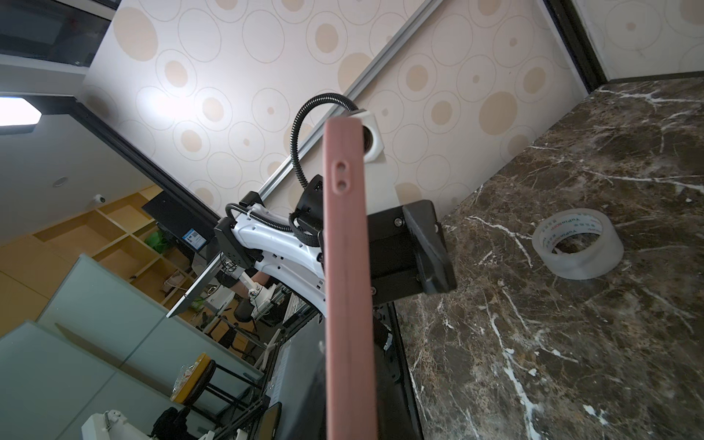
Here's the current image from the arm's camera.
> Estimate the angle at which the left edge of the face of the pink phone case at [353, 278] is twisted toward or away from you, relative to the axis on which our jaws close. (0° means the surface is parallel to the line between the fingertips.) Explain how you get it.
Normal (right, down, forward): (0.03, -0.22, -0.97)
Line between the fingertips: (1.00, 0.01, 0.00)
Result: 2 deg toward me
